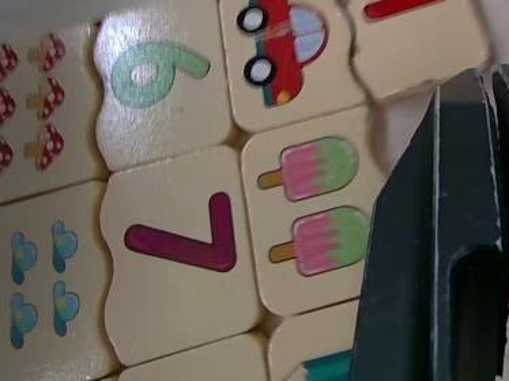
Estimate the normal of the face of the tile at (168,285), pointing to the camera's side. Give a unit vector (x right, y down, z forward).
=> x=-0.36, y=-0.11, z=-0.92
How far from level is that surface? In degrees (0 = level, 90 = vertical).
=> 1 degree.
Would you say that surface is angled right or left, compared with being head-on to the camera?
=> Left.
